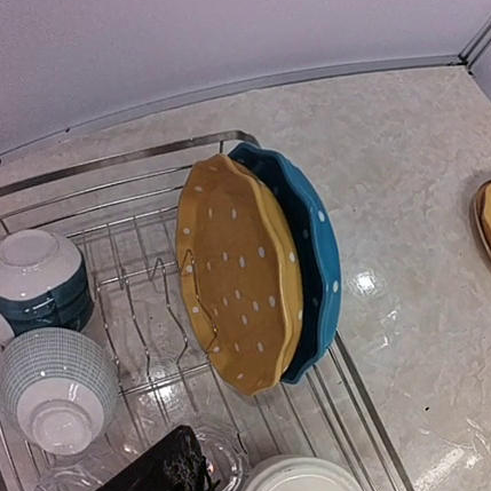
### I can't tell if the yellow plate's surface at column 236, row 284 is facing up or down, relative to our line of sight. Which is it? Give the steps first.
Normal (right, down, forward): x=-0.88, y=0.12, z=-0.45
Result: down

